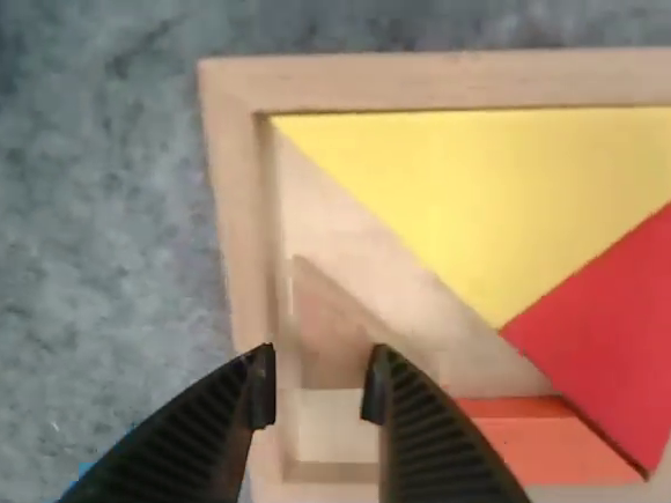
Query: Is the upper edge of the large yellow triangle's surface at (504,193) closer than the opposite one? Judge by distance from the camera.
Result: Yep
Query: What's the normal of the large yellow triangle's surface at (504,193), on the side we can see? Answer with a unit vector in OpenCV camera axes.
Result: [0.07, 0.40, -0.91]
